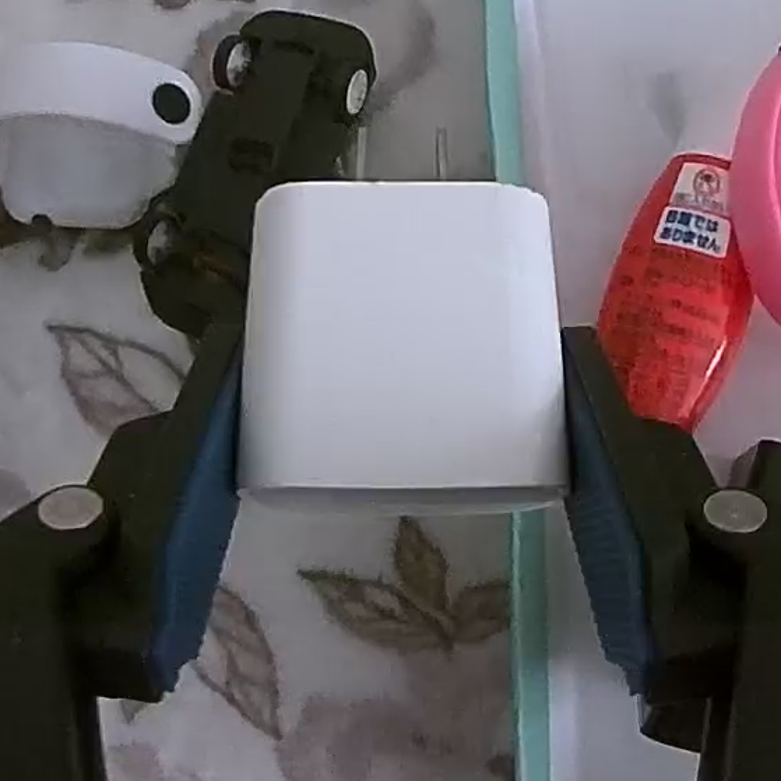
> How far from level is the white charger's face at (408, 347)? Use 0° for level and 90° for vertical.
16 deg.
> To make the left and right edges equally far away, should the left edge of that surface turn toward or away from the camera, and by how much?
Turn it 2 deg away from the camera.
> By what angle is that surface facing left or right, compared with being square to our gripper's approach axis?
1 deg right.
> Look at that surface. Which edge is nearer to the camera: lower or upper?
Lower.
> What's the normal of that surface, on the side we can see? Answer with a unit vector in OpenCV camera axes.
[0.01, -0.21, -0.98]
